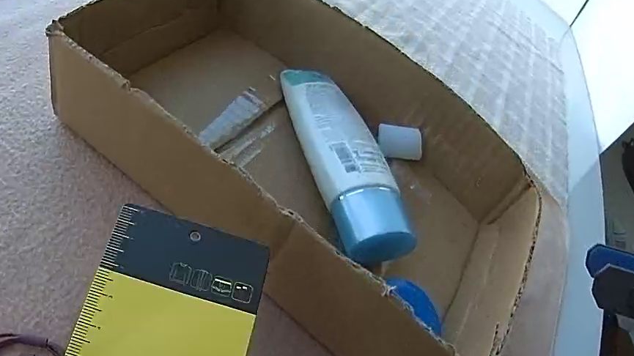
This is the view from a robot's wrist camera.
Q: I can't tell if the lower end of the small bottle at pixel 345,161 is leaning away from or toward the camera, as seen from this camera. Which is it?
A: toward
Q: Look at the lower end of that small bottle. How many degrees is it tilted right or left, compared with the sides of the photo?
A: right by 26°
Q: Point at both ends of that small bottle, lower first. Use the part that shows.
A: 389,261 and 294,65
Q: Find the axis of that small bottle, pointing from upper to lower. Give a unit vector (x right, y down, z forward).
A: (0.31, 0.74, -0.60)
